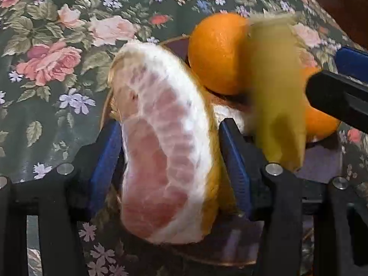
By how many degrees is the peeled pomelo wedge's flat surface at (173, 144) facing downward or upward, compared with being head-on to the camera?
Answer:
1 deg up
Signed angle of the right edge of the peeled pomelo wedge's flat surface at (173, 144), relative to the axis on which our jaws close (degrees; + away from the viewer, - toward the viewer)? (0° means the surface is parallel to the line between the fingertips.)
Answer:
-23
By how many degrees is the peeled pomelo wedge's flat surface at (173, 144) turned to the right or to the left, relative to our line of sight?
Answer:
22 deg left
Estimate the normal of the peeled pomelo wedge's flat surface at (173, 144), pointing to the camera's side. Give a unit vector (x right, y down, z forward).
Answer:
[-0.34, -0.03, -0.94]
